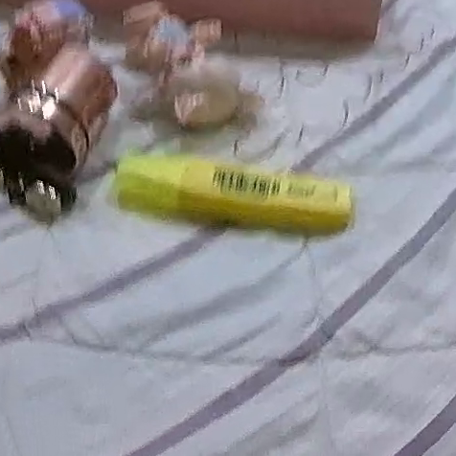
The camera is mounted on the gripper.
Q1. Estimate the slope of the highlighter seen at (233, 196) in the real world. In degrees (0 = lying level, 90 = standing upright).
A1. 1 deg.

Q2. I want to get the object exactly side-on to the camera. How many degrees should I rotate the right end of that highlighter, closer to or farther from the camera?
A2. Turn it 4 deg farther from the camera.

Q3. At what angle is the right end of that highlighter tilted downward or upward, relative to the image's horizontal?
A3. 8 deg down.

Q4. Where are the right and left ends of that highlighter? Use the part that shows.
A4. (353, 209) and (115, 176)

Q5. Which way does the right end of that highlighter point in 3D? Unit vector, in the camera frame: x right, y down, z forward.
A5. (0.99, 0.15, -0.07)

